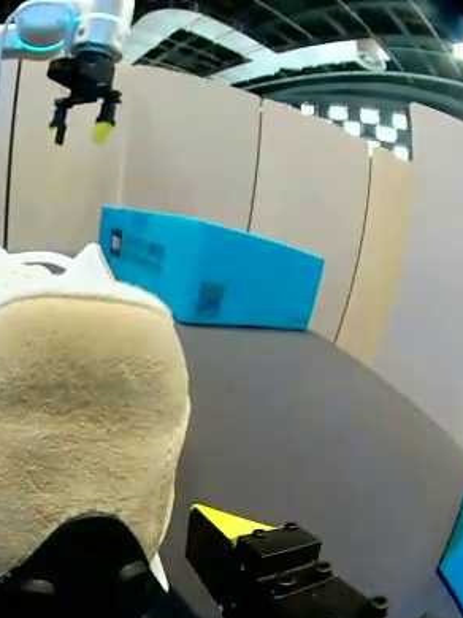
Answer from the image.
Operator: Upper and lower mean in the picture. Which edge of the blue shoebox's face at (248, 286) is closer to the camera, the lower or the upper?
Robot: the upper edge
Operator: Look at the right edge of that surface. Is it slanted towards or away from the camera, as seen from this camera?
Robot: away from the camera
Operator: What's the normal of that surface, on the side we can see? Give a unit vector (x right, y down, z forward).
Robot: (0.63, 0.33, -0.70)
